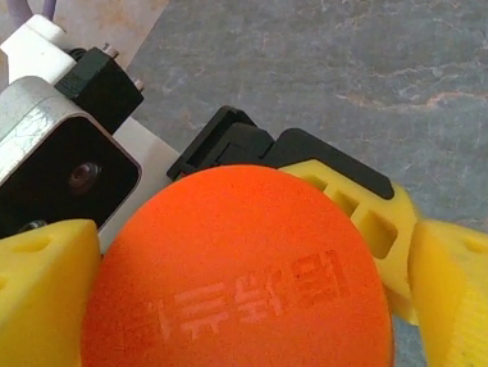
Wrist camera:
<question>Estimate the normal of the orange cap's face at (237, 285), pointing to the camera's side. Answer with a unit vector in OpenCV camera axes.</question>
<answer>(-0.14, -0.34, -0.93)</answer>
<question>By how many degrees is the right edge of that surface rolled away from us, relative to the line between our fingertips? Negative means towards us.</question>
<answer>-7</answer>
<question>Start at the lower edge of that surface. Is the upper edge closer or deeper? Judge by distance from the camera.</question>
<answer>Deeper</answer>
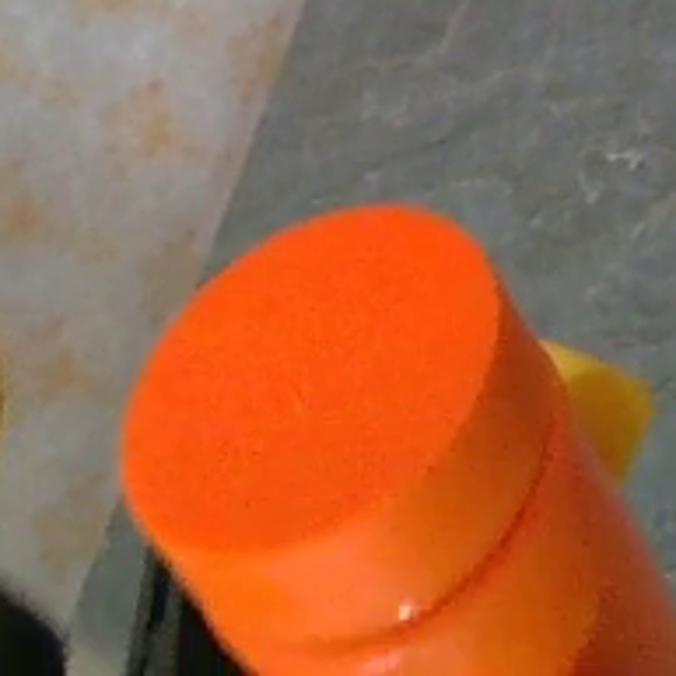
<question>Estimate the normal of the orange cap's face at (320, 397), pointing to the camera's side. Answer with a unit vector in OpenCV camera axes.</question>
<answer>(-0.38, -0.59, -0.71)</answer>
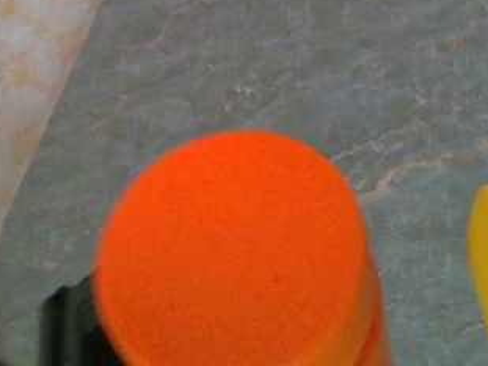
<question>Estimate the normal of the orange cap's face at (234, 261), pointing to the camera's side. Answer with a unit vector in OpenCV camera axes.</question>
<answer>(-0.15, -0.57, -0.81)</answer>
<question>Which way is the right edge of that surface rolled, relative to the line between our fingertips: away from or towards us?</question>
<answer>Towards</answer>
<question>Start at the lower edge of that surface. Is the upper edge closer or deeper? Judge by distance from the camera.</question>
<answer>Deeper</answer>
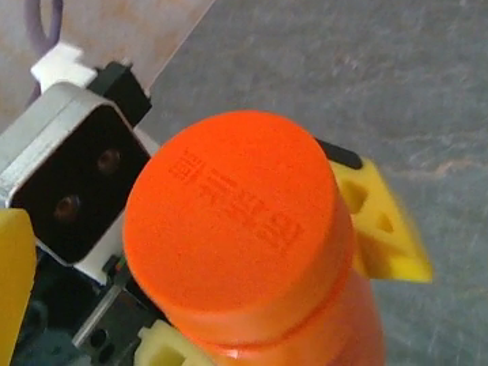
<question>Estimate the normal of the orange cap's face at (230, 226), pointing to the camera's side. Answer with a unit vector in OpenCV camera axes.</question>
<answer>(-0.17, -0.48, -0.86)</answer>
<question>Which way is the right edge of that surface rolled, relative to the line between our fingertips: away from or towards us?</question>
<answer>Towards</answer>
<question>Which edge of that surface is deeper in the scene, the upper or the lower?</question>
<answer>Upper</answer>
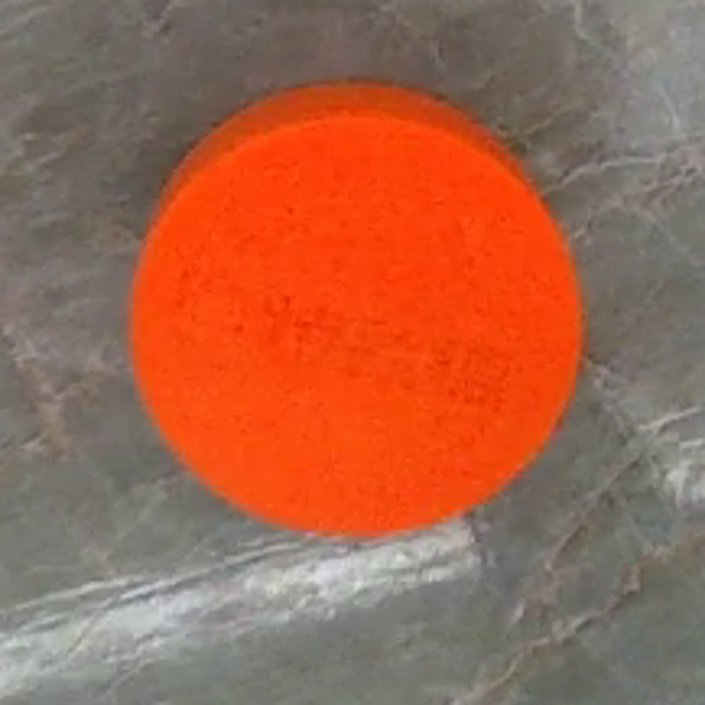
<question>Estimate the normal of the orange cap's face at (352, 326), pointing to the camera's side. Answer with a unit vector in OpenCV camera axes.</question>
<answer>(0.04, 0.38, -0.92)</answer>
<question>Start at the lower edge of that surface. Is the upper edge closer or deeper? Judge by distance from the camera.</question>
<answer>Closer</answer>
